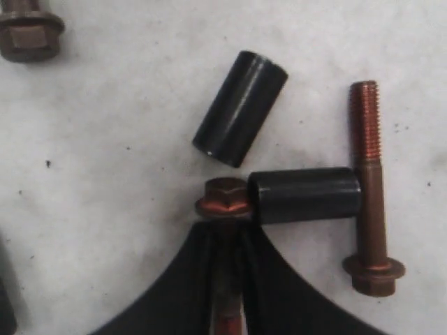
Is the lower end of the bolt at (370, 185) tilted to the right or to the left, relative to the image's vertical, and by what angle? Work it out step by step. Ends: lower (377, 296); upper (363, 81)
Result: 4° to the right
